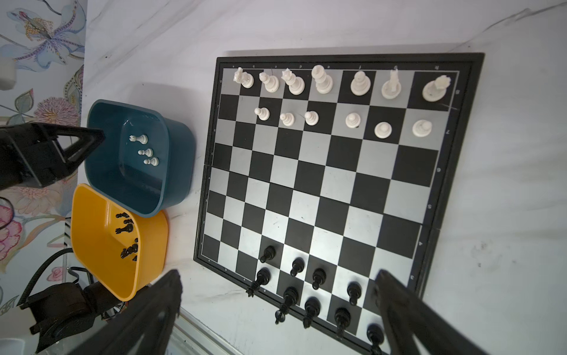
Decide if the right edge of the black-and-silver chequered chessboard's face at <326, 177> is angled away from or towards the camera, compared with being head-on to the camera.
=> towards
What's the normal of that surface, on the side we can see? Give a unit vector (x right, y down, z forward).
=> x=-0.39, y=0.08, z=-0.92
